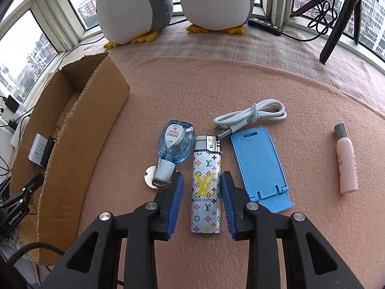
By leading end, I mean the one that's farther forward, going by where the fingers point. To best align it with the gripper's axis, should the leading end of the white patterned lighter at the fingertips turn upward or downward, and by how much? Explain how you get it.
Ends: upper x=207, y=135; lower x=205, y=233
Axis, lower to upper (right, down, forward): (0.05, -0.94, 0.33)
Fingers: (0.06, -0.31, 0.95)
Result: Turn it 53 deg downward

